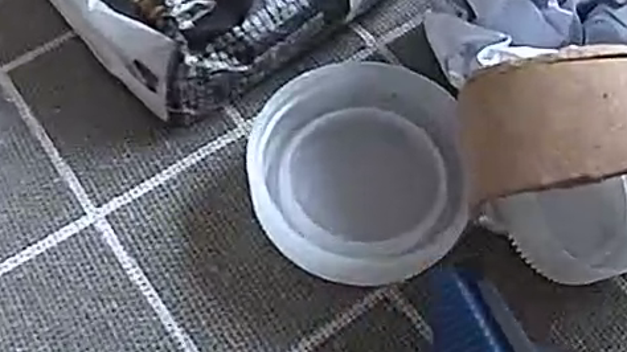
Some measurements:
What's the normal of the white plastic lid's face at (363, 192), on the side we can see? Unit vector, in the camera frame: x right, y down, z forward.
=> [0.05, -0.46, -0.89]
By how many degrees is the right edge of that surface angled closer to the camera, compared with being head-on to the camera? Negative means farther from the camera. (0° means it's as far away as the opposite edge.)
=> -6
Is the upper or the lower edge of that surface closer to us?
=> Lower.
